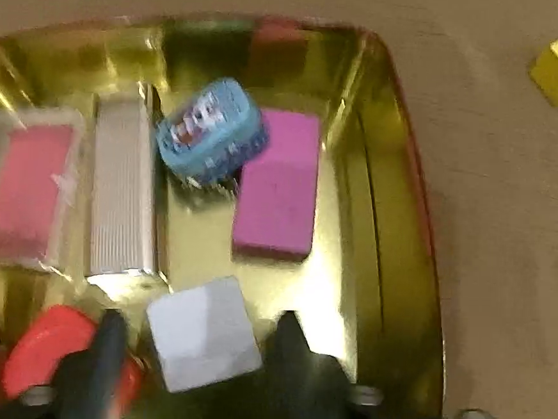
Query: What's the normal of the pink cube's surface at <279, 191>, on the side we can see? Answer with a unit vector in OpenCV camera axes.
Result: (0.12, -0.30, -0.95)
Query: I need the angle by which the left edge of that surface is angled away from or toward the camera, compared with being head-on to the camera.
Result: Toward by 7°
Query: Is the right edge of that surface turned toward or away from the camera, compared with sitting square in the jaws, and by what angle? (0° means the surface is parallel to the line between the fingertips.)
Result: Toward by 5°
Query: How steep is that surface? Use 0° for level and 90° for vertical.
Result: 3°
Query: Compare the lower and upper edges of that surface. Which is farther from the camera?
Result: Upper
